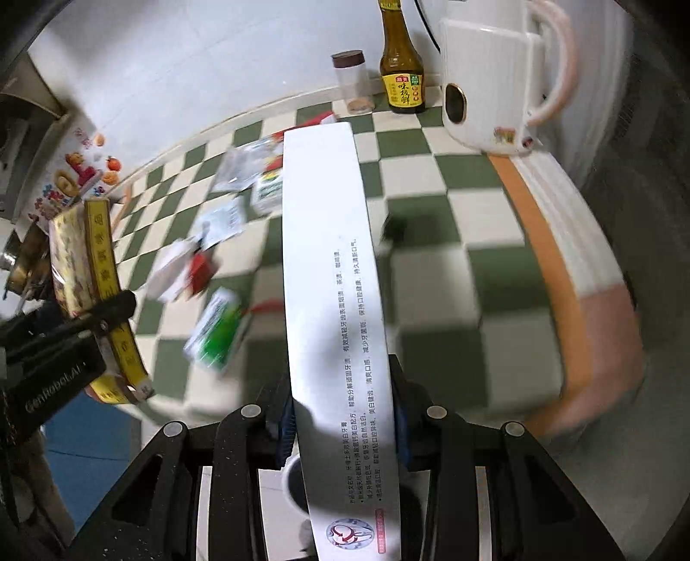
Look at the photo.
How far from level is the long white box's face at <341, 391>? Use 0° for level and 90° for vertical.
17°
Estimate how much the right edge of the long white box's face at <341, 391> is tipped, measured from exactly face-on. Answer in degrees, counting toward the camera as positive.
0
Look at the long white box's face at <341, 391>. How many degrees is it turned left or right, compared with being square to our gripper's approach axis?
1° right
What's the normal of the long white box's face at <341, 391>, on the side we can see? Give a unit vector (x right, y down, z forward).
[0.01, -0.31, -0.95]
